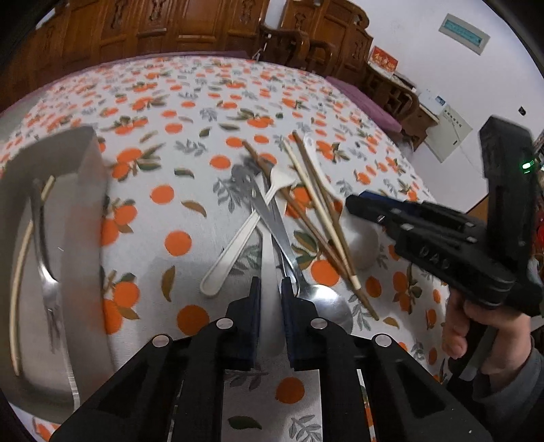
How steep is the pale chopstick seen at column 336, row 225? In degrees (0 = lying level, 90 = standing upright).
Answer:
0 degrees
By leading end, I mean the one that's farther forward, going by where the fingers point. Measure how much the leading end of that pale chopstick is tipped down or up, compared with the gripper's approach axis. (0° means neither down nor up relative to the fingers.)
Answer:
46 degrees up
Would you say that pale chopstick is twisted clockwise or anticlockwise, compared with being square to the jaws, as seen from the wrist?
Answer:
anticlockwise
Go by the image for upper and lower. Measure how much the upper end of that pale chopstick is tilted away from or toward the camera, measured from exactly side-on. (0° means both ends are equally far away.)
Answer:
31 degrees away from the camera
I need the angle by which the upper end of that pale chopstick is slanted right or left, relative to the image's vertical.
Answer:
21 degrees left
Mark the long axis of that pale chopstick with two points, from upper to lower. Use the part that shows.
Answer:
column 293, row 131 and column 369, row 323
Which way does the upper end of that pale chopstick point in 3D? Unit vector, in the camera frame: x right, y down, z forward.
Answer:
(-0.21, -0.84, 0.51)
